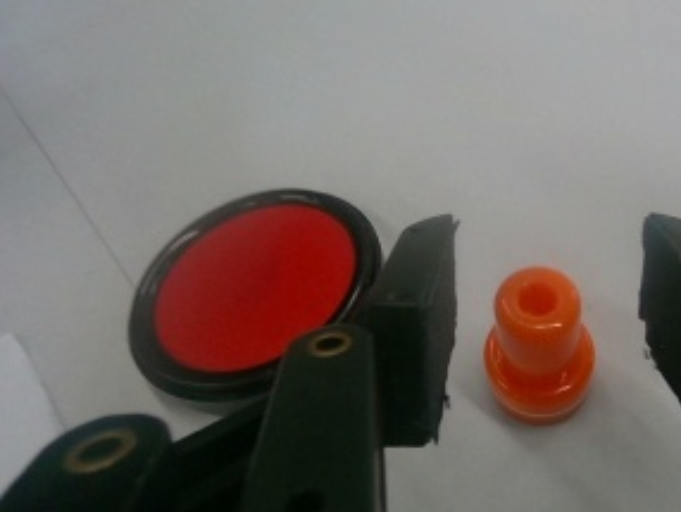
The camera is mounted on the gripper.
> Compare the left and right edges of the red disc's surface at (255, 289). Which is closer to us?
The right edge
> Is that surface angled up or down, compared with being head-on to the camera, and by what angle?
38° up
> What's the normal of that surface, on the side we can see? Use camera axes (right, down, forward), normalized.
x=-0.31, y=-0.60, z=-0.74
